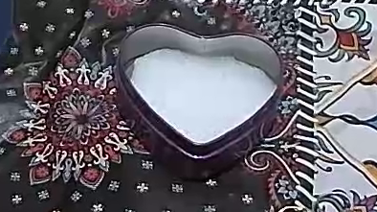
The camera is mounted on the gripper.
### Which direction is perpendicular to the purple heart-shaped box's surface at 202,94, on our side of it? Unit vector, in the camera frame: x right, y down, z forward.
[0.00, -0.68, -0.73]

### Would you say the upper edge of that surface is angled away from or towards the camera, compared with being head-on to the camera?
Away.

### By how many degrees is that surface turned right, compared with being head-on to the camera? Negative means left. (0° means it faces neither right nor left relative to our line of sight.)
1

